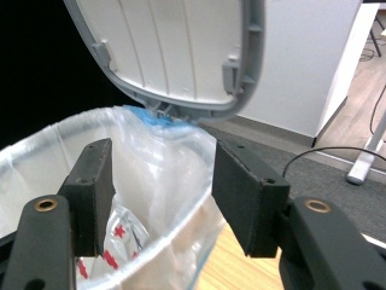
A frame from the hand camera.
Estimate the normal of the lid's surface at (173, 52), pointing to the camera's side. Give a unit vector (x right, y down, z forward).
x=-0.52, y=0.67, z=-0.53
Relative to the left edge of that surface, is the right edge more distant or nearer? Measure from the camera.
Nearer
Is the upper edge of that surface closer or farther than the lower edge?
Closer
